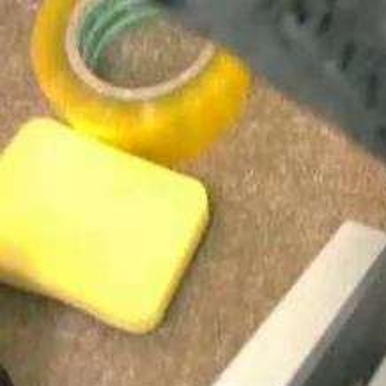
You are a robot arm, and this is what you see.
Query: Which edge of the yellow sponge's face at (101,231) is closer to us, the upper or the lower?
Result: lower
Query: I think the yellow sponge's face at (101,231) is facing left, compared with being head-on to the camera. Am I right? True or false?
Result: true
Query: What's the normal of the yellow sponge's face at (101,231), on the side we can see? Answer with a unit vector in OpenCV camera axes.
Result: (-0.13, -0.34, -0.93)
